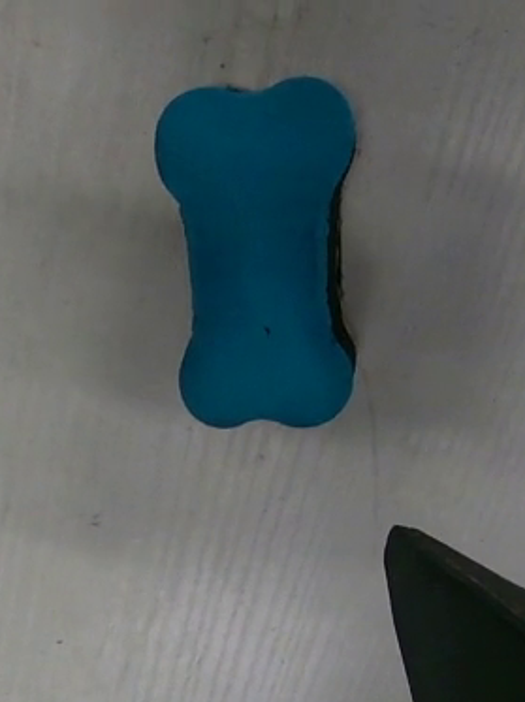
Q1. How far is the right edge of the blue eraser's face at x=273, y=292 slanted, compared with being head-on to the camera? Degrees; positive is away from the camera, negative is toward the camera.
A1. 0

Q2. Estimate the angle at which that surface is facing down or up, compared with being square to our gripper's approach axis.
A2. up by 25°

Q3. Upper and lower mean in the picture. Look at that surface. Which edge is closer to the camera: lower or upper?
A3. upper

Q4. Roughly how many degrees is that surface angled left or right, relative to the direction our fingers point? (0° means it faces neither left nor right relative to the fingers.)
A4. left by 7°

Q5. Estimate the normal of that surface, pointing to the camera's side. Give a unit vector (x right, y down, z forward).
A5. x=-0.02, y=0.28, z=-0.96

